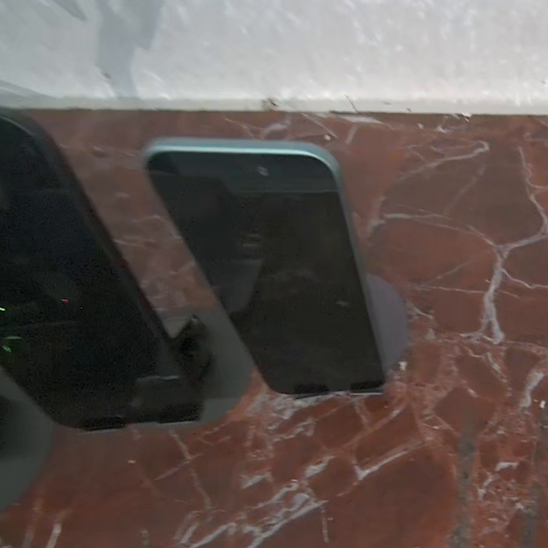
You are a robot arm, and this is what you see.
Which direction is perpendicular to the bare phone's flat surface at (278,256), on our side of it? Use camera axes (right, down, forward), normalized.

[-0.20, 0.65, -0.73]

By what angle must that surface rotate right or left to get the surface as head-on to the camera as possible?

turn it 15 degrees right

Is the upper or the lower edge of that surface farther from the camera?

lower

